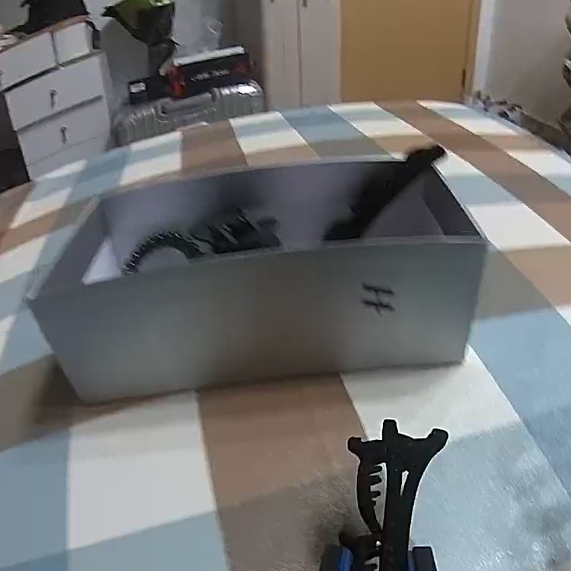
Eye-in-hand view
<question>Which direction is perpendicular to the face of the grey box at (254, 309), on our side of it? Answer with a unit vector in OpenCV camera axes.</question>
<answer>(0.01, 0.56, -0.83)</answer>
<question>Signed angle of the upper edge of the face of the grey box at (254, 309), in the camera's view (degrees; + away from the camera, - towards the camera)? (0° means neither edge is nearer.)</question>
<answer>-37</answer>
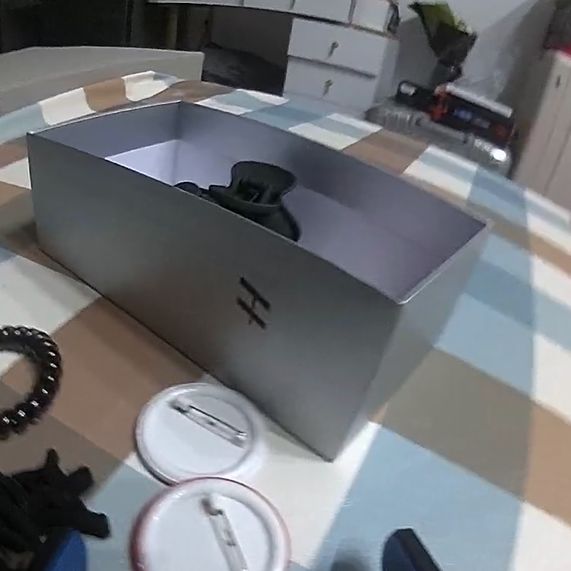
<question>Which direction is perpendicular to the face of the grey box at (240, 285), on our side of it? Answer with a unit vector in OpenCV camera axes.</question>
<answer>(-0.59, 0.34, -0.73)</answer>
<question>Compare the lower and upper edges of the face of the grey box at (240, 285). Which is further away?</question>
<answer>lower</answer>
